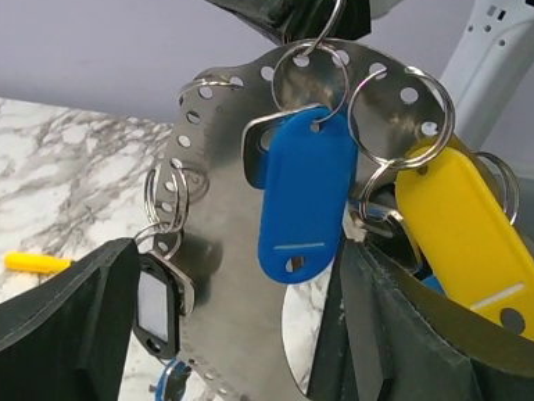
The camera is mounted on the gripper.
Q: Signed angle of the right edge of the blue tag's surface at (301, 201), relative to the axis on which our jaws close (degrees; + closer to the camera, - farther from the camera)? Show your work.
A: Normal (right, down, forward): (0.02, 0.42, -0.91)
Line between the fingertips: (1.00, 0.00, 0.01)
Result: -1
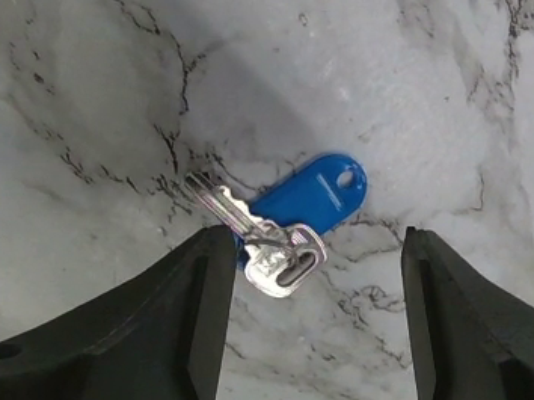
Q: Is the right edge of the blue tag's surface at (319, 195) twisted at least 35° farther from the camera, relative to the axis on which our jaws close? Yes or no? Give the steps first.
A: Normal (right, down, forward): (0.23, 0.37, -0.90)
Line between the fingertips: (0.99, 0.00, -0.13)
Result: No
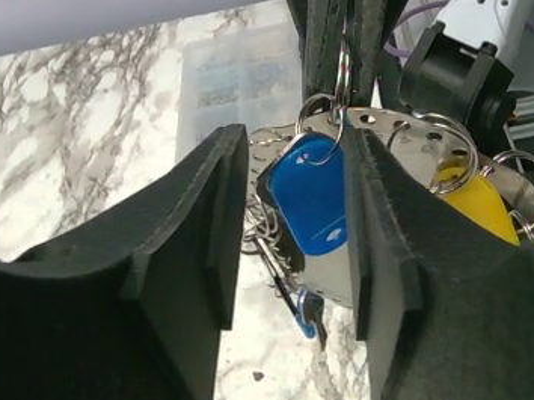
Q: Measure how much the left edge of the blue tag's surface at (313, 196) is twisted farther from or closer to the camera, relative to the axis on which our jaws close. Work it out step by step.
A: Normal (right, down, forward): (-0.34, 0.19, -0.92)
Line between the fingertips: (1.00, 0.01, -0.09)
Result: Farther by 15°
